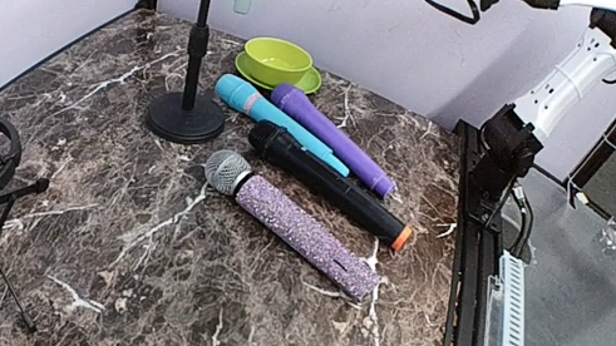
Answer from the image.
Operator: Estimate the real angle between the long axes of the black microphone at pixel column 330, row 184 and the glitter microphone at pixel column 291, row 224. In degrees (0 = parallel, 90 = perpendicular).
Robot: 3°.
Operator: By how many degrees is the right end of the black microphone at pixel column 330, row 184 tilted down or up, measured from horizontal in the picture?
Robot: 37° down.
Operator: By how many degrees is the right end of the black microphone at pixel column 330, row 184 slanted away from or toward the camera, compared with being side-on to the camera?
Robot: 8° toward the camera.
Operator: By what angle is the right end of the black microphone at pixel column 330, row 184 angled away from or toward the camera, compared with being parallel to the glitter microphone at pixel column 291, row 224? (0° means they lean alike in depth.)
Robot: 3° away from the camera.
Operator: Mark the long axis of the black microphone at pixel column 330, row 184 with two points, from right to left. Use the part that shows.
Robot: column 405, row 243 and column 253, row 128
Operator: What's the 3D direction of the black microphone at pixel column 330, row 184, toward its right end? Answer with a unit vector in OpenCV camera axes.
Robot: [0.79, 0.58, -0.19]
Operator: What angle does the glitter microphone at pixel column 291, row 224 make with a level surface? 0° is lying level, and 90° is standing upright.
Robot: 2°.
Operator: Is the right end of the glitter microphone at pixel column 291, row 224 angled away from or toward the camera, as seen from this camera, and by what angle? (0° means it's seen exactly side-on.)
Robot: 12° toward the camera.
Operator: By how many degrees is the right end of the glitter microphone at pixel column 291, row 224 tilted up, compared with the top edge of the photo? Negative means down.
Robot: -39
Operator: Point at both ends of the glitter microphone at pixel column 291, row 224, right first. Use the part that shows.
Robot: column 372, row 290 and column 209, row 159
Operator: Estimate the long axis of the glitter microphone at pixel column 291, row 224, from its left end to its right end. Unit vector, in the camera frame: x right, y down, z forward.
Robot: [0.78, 0.58, -0.23]
